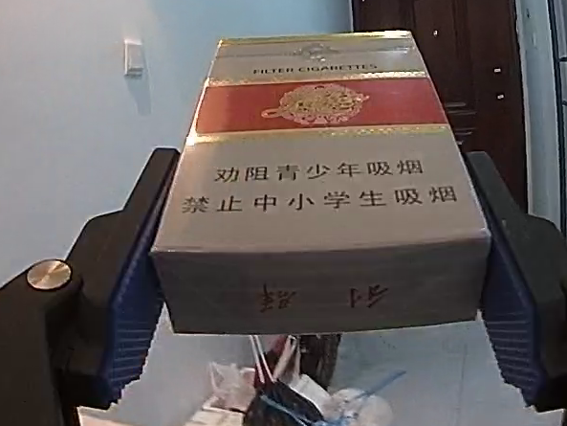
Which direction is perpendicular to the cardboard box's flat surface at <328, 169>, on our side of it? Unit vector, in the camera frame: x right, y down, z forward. (-0.06, -0.74, -0.67)
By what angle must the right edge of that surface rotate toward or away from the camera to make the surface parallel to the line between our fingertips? turn it away from the camera by 2 degrees
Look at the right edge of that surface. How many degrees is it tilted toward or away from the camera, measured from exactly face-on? toward the camera by 2 degrees
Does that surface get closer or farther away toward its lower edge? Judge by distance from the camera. closer
